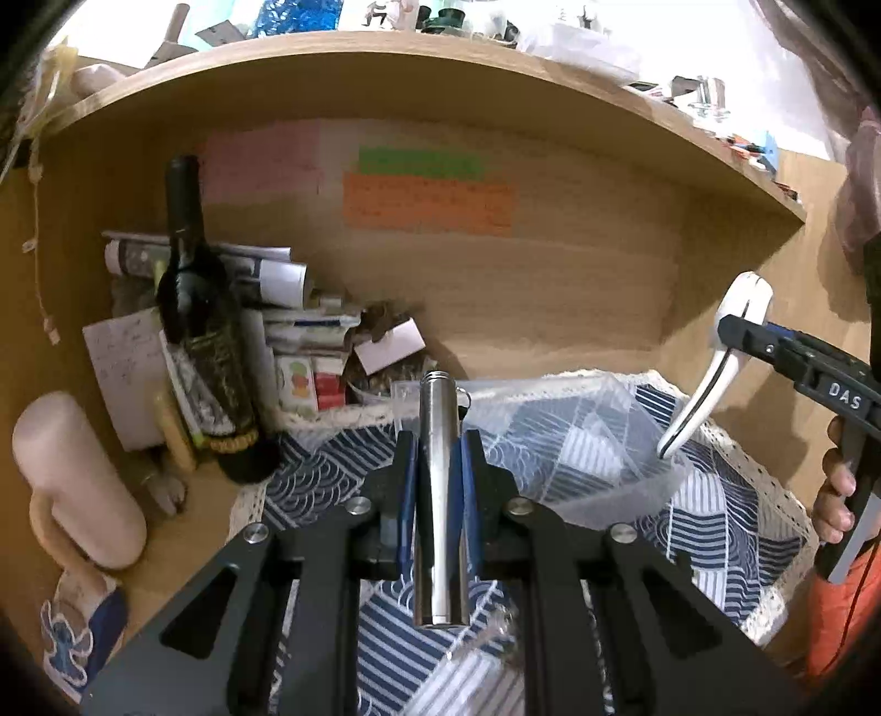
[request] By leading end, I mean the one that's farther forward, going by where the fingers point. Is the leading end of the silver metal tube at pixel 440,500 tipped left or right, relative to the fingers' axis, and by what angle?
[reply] 0°
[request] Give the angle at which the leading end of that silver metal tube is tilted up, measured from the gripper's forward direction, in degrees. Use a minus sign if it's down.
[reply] 27
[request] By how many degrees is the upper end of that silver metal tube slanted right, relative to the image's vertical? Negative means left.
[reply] -1
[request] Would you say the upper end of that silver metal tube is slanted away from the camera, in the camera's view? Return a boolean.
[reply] True
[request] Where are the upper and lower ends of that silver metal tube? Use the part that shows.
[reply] 438,371 and 442,627
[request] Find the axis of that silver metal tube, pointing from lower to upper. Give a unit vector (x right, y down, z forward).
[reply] [-0.01, -0.68, 0.73]
